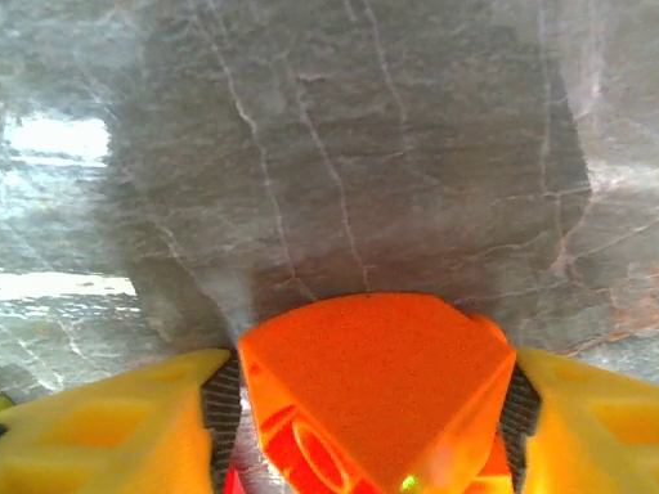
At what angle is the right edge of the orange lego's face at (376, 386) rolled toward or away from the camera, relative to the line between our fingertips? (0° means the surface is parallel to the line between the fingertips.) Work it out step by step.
Normal (right, down, forward): x=-0.04, y=-0.66, z=-0.75
Line between the fingertips: x=1.00, y=0.00, z=-0.07
Result: away by 1 deg

